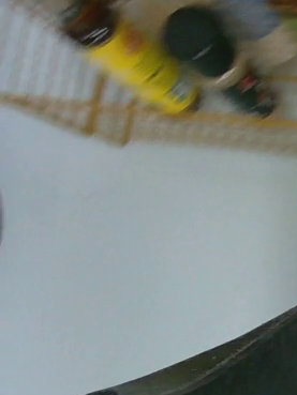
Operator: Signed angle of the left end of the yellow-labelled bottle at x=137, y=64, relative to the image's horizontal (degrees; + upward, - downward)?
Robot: 37
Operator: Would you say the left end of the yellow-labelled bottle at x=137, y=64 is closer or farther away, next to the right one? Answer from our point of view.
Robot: Closer
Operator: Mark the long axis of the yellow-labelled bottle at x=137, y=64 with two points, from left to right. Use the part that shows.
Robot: x=64, y=10 and x=196, y=108
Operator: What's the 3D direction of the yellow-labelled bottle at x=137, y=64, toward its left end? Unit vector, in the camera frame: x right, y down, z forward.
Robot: x=-0.63, y=-0.29, z=-0.72
